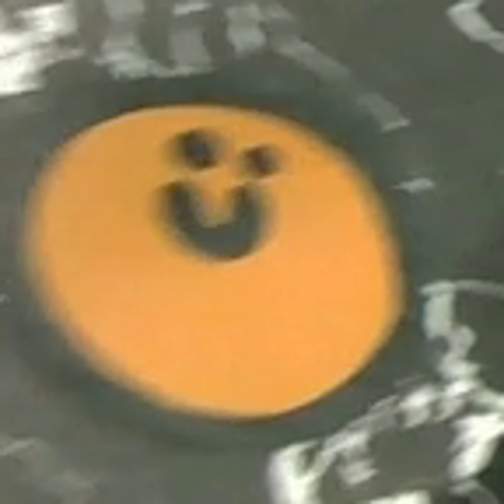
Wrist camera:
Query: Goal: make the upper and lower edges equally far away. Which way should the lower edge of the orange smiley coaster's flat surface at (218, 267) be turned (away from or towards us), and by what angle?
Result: turn it away from us by 5 deg
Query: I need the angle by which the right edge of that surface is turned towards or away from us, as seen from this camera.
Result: away from us by 13 deg
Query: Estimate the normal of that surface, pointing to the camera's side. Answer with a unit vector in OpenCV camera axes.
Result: [0.24, -0.10, -0.97]
